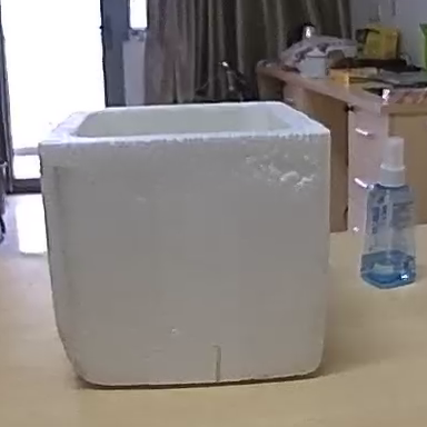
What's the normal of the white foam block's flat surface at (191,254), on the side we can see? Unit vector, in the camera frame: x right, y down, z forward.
[0.09, 0.27, -0.96]
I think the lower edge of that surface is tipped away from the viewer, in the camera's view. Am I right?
yes
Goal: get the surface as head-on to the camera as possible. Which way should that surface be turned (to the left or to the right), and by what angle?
turn it to the left by 3 degrees
